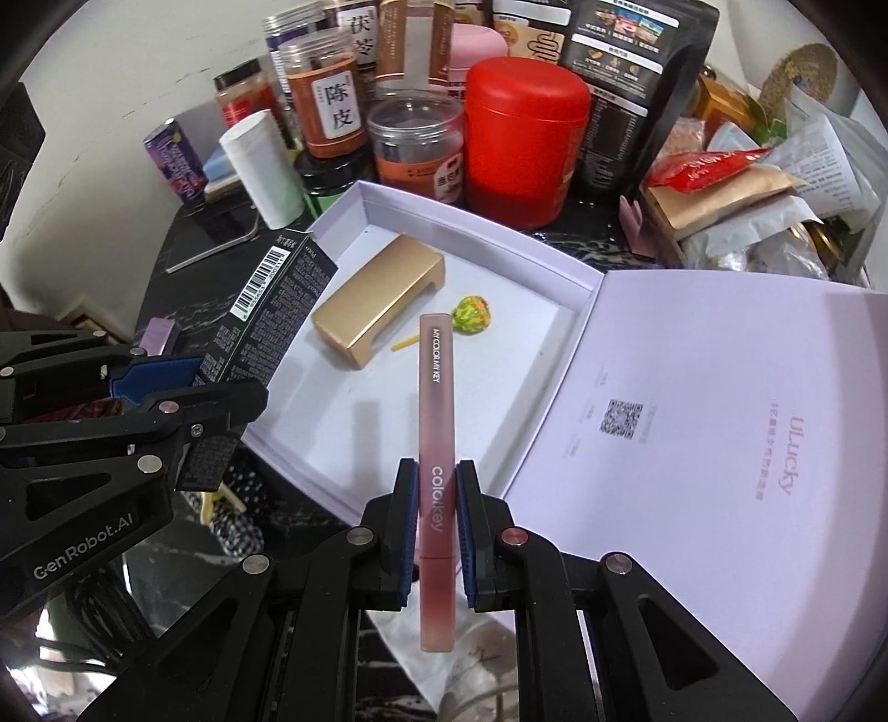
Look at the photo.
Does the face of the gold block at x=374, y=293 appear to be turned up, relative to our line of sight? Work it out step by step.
Normal (right, down, forward): [-0.02, -0.38, -0.93]
Result: Yes
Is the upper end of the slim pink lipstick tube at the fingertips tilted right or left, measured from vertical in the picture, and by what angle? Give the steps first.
Ends: upper x=435, y=314; lower x=438, y=651
Result: 0°
